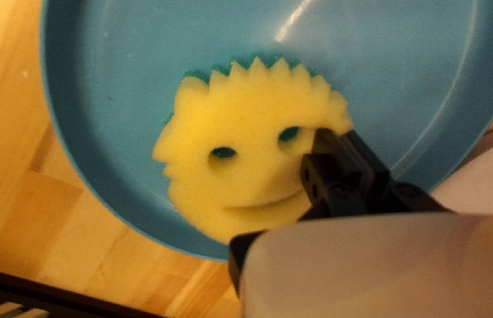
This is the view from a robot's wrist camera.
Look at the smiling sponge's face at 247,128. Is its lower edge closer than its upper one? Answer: no
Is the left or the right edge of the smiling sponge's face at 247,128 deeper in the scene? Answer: right
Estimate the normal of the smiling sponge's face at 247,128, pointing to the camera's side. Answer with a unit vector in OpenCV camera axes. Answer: (0.15, 0.47, -0.87)
